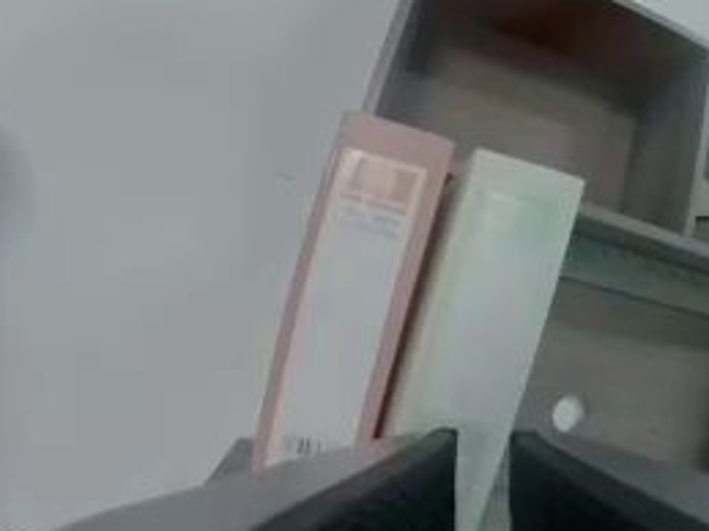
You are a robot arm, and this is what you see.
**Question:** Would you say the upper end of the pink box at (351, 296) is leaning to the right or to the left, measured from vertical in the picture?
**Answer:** Right

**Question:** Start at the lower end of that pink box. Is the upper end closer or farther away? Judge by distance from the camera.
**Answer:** Closer

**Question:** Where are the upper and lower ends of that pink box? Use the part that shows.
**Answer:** (403, 125) and (305, 479)

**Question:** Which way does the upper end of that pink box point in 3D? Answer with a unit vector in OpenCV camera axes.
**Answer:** [0.27, -0.96, -0.10]

